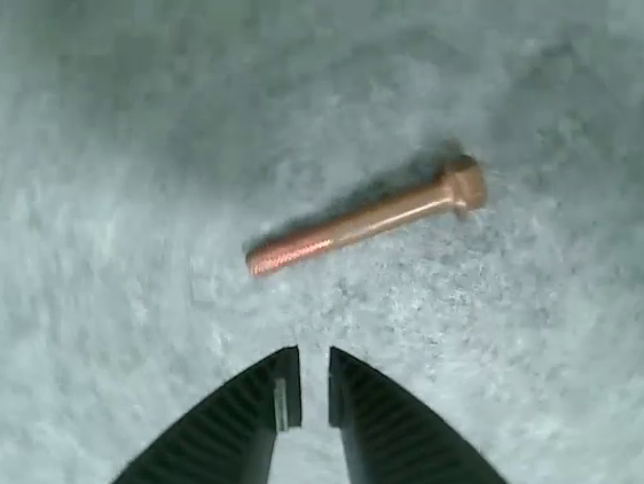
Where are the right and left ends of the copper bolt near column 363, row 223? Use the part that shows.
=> column 484, row 180 and column 247, row 265
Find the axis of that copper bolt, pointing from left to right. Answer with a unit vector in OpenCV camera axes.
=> x=0.94, y=-0.33, z=-0.07
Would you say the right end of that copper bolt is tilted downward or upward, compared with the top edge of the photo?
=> Up.
